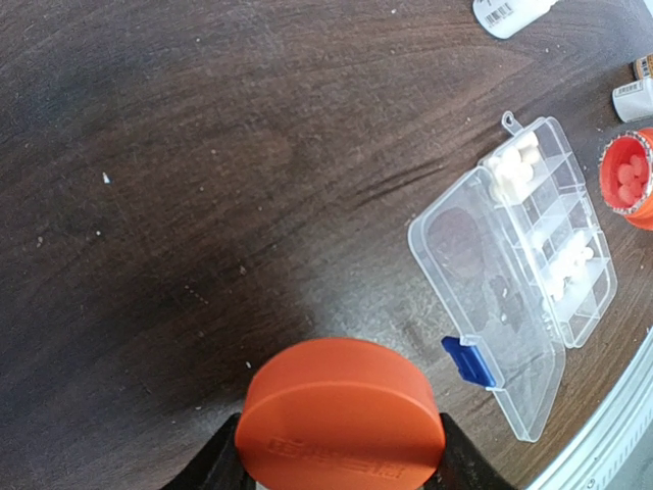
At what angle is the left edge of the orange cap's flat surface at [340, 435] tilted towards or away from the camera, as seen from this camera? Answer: 0°
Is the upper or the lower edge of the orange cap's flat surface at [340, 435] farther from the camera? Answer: the lower edge
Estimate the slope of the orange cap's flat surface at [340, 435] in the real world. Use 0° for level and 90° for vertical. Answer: 24°
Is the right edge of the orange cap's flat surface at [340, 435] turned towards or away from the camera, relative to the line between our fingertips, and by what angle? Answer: 0°
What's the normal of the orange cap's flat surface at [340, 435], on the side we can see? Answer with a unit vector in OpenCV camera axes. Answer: [-0.04, 0.25, -0.97]
